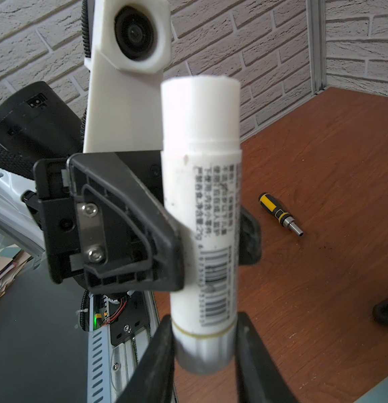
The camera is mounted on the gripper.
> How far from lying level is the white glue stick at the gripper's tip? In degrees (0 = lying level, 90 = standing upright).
57 degrees.
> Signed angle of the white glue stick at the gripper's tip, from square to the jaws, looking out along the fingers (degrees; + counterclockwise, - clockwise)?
2
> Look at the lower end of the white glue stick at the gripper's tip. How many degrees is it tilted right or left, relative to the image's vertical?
Right by 2 degrees.
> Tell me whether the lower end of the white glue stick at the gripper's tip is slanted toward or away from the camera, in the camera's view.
Away from the camera.
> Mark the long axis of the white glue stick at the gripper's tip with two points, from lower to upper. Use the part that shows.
(209,374) and (200,76)
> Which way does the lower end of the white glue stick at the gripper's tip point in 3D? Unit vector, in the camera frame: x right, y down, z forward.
[0.04, 0.97, 0.24]
